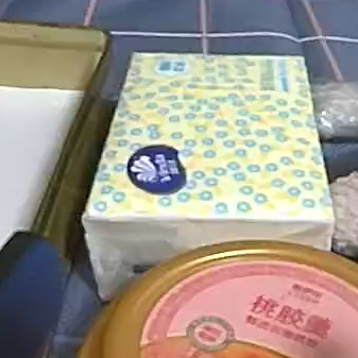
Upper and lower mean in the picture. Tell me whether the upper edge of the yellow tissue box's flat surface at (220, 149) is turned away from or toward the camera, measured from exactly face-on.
Away.
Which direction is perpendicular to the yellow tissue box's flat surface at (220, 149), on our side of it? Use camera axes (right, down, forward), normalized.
x=-0.03, y=-0.77, z=-0.63
